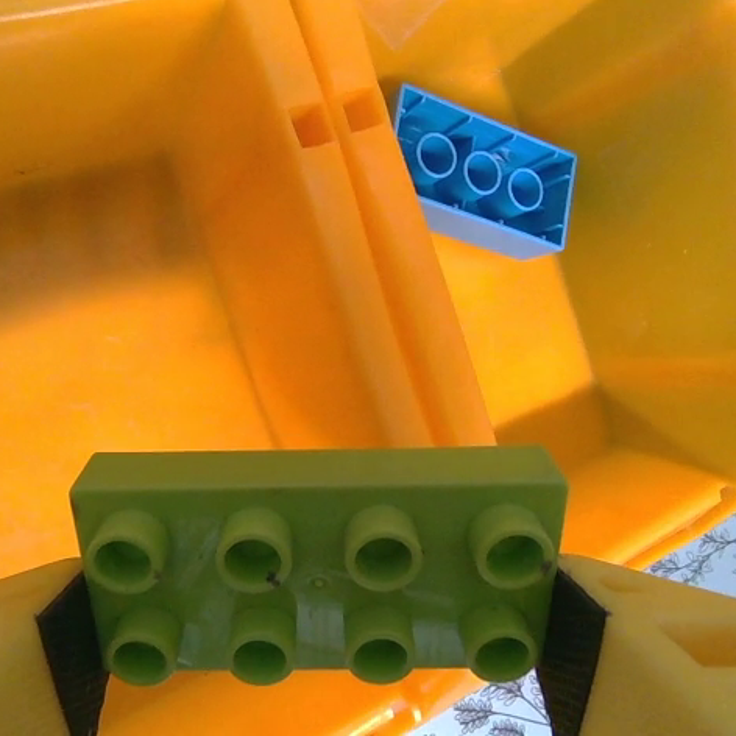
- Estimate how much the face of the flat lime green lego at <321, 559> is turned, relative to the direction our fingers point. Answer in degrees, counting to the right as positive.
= 0
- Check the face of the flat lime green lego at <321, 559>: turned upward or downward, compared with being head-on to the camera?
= down
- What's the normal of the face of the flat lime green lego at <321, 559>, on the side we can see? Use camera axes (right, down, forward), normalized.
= x=0.08, y=0.32, z=-0.94
